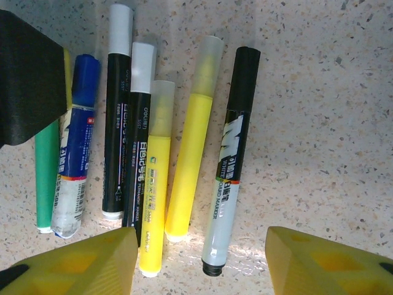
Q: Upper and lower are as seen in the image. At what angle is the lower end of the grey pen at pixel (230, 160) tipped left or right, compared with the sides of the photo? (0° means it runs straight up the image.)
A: 9 degrees left.
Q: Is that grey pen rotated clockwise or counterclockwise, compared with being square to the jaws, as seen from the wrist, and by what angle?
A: 10 degrees clockwise.
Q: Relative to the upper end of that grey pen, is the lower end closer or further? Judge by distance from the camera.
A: Further.
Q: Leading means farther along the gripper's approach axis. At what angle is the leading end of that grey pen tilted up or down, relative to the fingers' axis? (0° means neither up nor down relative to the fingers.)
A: 70 degrees up.
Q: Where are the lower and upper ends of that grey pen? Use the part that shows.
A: (211, 276) and (248, 47)
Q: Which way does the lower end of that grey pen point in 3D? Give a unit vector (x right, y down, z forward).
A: [-0.15, 0.99, 0.09]
